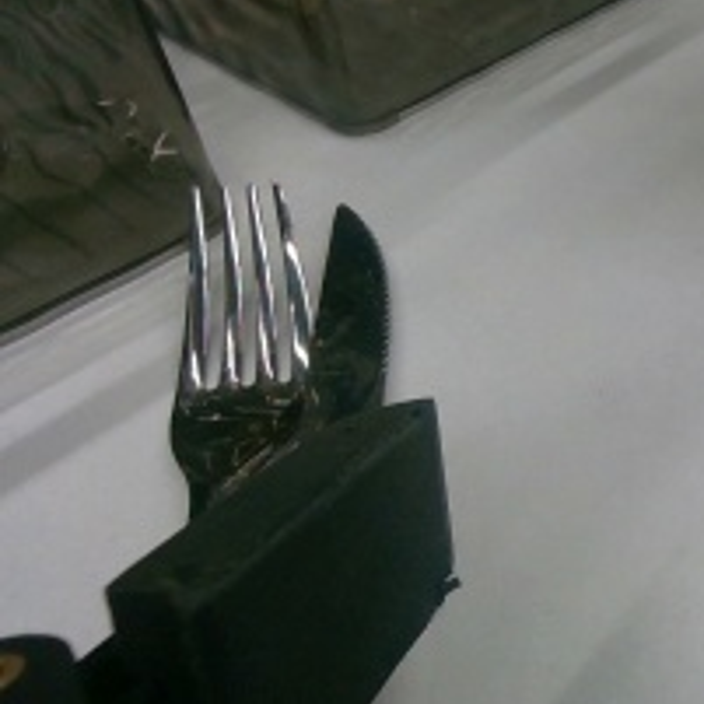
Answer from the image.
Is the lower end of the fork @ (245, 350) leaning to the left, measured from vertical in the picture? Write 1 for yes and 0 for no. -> 1
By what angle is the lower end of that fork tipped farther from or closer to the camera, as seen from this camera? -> 40 degrees closer to the camera
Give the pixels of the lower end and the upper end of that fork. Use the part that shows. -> (214, 518) and (276, 186)
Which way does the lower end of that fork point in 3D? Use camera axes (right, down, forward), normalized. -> (-0.06, 0.77, -0.63)
